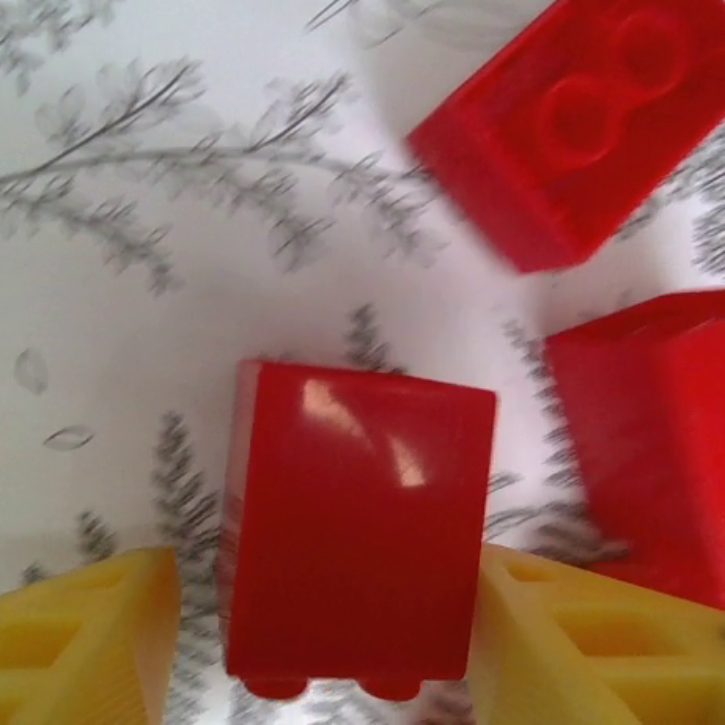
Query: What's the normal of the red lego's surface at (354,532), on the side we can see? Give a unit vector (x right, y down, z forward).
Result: [0.20, 0.02, -0.98]
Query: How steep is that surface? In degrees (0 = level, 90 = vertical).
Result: 4 deg
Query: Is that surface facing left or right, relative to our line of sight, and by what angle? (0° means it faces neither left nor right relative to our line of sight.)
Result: 11 deg right
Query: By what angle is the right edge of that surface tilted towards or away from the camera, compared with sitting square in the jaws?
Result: 7 deg away
